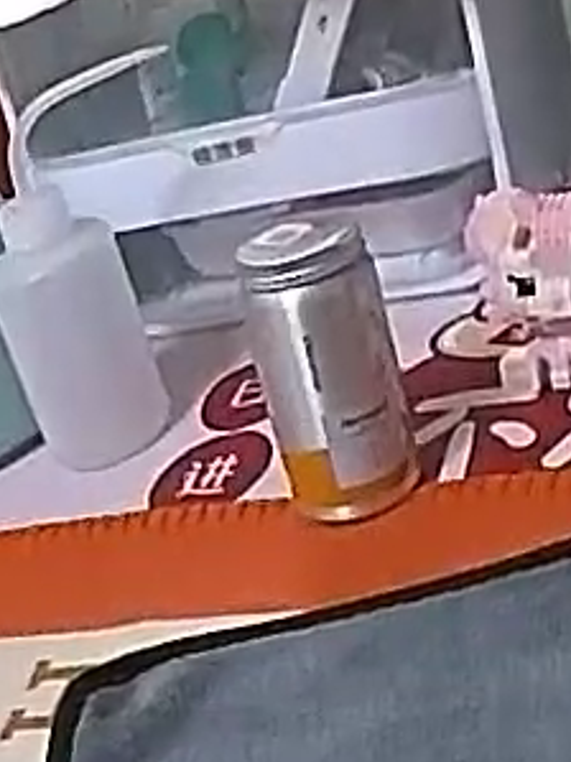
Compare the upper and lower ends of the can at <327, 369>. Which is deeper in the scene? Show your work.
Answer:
Ends: upper <293, 219>; lower <364, 519>
Axis, lower to upper (right, down, forward): [-0.25, -0.90, -0.35]
Result: lower
